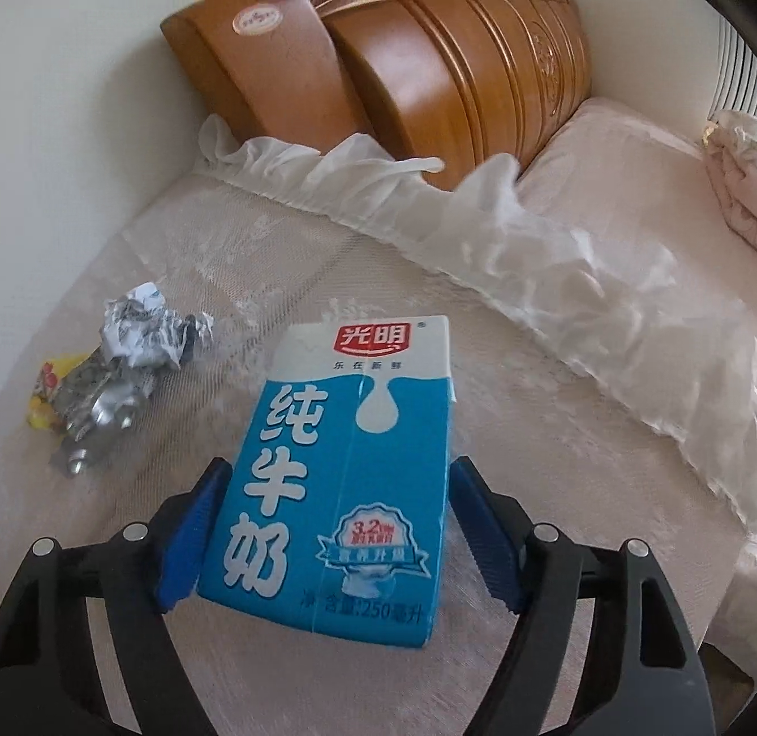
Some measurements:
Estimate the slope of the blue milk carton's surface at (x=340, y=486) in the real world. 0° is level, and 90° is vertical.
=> 13°
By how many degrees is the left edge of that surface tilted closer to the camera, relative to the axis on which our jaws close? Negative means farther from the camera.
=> -14
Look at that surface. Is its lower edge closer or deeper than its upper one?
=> closer
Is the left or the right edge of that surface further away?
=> the left edge
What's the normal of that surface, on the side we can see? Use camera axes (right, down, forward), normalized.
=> (-0.16, -0.63, -0.76)
